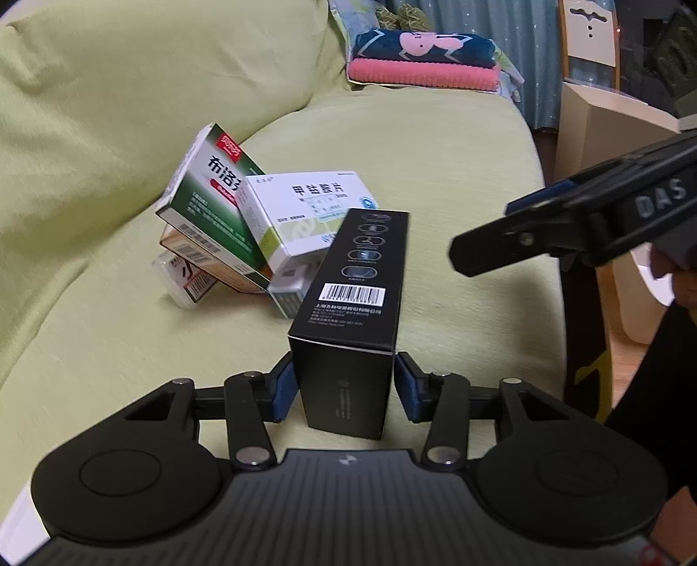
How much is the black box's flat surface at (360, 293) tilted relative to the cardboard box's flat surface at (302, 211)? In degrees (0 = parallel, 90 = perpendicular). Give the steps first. Normal (right, down, forward): [-0.04, -0.78, -0.62]
Other normal: [0.50, -0.48, -0.72]
Result: 36°
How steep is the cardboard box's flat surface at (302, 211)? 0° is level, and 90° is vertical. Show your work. Normal (right, down, forward): [0.50, -0.48, -0.72]
Up: [-0.13, -0.71, -0.69]
Result: 39°
